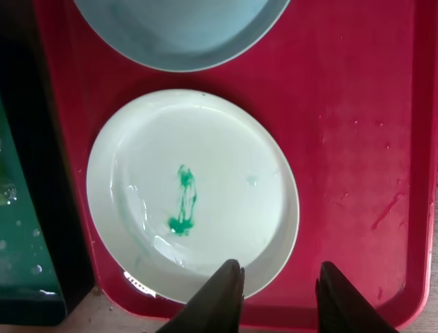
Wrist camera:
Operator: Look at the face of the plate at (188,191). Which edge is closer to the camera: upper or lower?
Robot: upper
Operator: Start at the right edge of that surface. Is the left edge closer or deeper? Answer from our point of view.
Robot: deeper
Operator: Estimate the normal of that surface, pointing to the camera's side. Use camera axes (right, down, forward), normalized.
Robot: x=-0.35, y=0.23, z=-0.91
